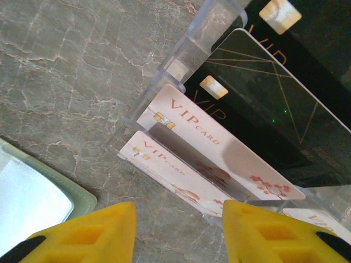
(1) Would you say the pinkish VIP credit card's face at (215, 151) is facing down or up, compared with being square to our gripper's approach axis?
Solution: Down.
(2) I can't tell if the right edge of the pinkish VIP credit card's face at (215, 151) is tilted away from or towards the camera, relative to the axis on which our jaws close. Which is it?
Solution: Towards the camera.
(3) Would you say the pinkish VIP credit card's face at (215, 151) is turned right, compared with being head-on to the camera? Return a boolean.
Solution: False
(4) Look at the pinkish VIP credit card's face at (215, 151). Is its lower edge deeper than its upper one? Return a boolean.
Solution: True
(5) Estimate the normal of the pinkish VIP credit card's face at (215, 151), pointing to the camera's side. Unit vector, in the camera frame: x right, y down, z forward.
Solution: x=-0.47, y=0.72, z=-0.52
